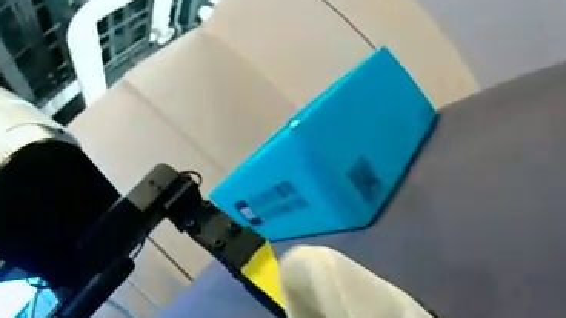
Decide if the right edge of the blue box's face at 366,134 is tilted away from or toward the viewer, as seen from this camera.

away from the viewer

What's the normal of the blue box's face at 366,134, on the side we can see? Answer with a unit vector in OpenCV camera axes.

x=0.47, y=-0.30, z=-0.83

